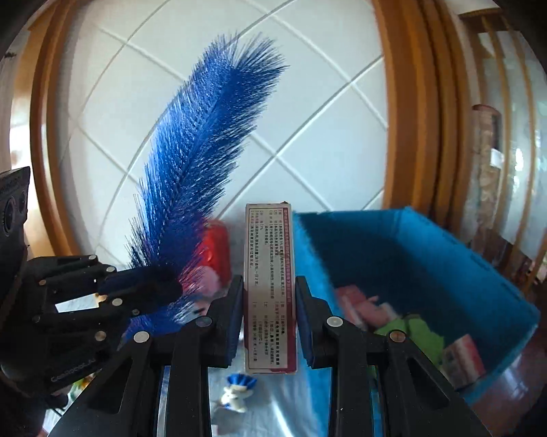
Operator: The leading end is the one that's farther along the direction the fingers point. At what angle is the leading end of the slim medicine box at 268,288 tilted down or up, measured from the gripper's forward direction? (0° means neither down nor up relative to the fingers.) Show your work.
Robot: Ends: upper 268,202; lower 269,374
Axis, lower to upper (right, down, forward): (-0.02, -0.90, 0.44)
Fingers: (-0.02, -0.22, 0.98)
Result: up by 51 deg
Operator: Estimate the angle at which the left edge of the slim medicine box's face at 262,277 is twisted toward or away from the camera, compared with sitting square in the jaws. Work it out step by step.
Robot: Normal (right, down, forward): (-0.07, -0.45, -0.89)
Line between the fingertips: (1.00, 0.00, 0.02)
Result: away by 5 deg
